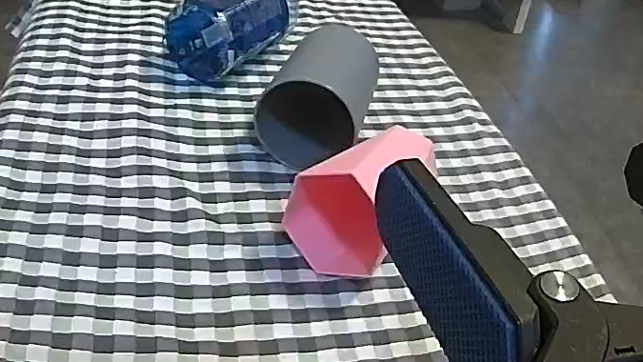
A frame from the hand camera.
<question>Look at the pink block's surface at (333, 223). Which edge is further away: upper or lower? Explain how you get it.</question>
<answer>Normal (right, down, forward): x=-0.47, y=0.39, z=-0.80
Result: The lower edge.</answer>
